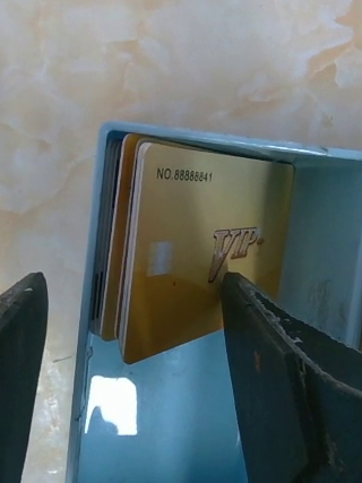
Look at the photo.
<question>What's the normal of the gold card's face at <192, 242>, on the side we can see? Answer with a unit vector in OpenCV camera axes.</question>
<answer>[0.76, 0.17, -0.63]</answer>
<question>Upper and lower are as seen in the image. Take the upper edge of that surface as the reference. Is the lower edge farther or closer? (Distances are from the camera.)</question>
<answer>Farther.</answer>
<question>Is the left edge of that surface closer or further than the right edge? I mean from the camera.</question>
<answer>Closer.</answer>
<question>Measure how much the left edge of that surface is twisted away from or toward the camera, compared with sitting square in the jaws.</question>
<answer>Toward by 45 degrees.</answer>
